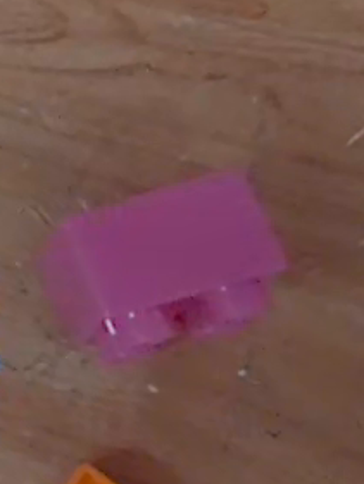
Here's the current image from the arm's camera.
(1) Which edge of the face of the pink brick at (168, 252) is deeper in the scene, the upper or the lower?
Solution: upper
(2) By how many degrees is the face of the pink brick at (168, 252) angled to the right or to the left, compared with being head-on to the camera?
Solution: right by 13°
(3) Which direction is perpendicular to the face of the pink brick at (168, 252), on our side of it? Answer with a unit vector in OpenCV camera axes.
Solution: (0.23, -0.24, -0.94)
